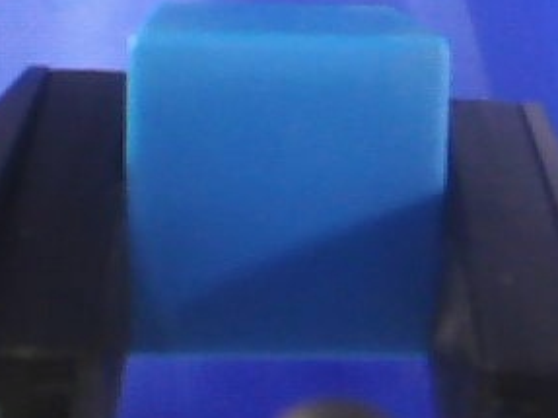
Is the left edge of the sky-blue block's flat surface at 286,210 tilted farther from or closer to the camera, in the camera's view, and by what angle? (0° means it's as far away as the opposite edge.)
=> 7° closer.
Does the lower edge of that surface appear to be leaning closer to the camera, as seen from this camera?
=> No.
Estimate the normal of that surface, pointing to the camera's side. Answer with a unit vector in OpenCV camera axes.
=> x=0.10, y=0.45, z=-0.89
